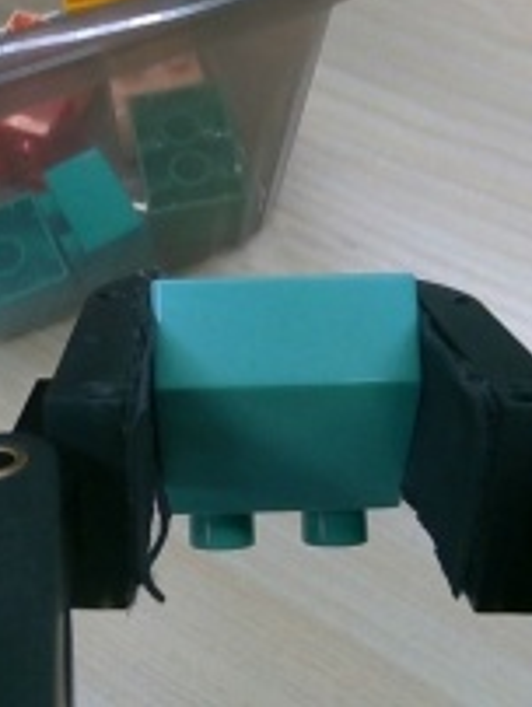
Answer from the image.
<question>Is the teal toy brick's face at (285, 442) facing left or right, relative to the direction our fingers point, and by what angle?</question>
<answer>0 deg</answer>
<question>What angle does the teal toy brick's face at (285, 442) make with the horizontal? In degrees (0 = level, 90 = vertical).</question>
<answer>49 deg</answer>
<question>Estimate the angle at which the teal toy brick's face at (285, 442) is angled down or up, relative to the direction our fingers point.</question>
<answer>4 deg down</answer>
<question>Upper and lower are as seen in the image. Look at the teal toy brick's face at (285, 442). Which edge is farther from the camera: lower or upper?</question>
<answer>lower</answer>
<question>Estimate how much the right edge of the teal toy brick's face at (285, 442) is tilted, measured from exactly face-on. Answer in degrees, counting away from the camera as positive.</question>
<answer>6</answer>
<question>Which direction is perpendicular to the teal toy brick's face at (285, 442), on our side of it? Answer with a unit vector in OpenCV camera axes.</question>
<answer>[0.07, 0.46, -0.89]</answer>
